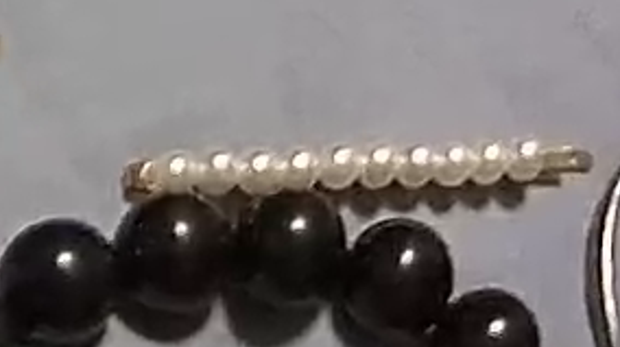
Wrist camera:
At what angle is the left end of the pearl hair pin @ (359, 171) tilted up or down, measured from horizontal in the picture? Down by 2°
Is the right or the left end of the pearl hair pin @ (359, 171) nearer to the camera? The left end
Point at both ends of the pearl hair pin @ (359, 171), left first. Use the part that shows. (123, 174) and (592, 161)
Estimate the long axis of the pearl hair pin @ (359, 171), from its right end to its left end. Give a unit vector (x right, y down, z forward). [-0.95, 0.00, -0.32]
